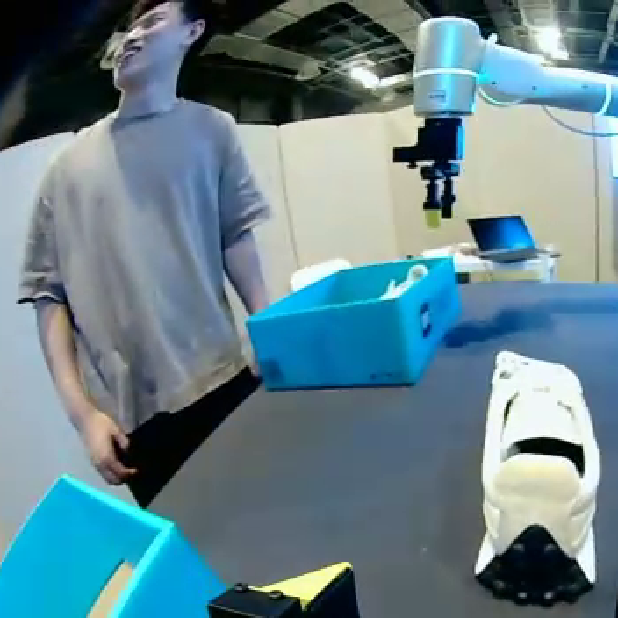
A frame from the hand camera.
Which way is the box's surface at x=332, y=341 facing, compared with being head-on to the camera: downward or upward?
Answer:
downward
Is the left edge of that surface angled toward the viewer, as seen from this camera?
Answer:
nope
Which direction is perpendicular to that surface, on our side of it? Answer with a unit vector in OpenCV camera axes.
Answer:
(-0.51, 0.34, -0.79)
